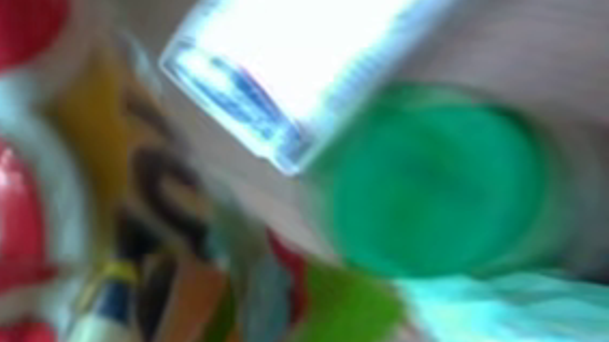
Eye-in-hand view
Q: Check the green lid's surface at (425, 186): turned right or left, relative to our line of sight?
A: Left.
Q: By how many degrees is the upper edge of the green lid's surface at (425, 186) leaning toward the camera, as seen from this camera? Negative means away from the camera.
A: 2
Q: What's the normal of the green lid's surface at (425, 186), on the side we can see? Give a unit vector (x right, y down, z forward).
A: x=-0.43, y=0.02, z=-0.90
